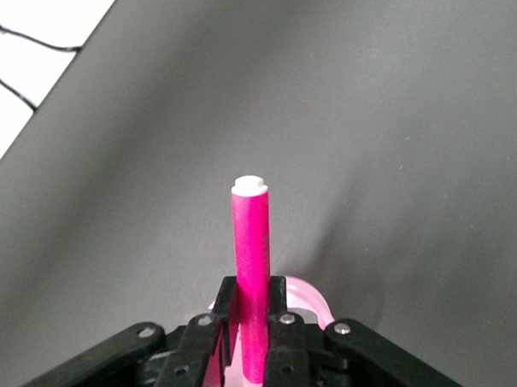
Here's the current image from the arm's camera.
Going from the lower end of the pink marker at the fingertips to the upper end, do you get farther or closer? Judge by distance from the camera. closer
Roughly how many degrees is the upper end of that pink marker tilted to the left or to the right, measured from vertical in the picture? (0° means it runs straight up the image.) 1 degree to the left
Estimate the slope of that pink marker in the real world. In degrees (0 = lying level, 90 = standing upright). 27 degrees
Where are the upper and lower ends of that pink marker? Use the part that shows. column 251, row 176 and column 255, row 383
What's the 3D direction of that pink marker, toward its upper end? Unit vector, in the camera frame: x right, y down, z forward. x=-0.01, y=-0.96, z=-0.27
